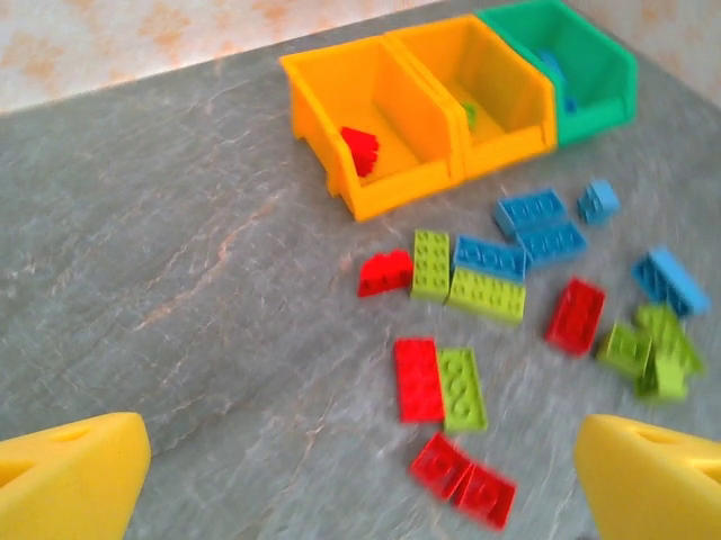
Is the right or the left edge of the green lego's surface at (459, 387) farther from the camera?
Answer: right
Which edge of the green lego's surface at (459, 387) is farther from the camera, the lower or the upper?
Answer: upper
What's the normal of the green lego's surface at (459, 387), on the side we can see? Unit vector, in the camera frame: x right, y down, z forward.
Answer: x=0.10, y=-0.49, z=-0.86
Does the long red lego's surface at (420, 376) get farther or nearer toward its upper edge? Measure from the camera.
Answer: farther
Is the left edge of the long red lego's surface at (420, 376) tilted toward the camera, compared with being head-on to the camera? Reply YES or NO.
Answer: YES
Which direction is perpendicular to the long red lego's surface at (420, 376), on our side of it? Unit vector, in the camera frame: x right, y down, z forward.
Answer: x=0.10, y=-0.51, z=-0.86
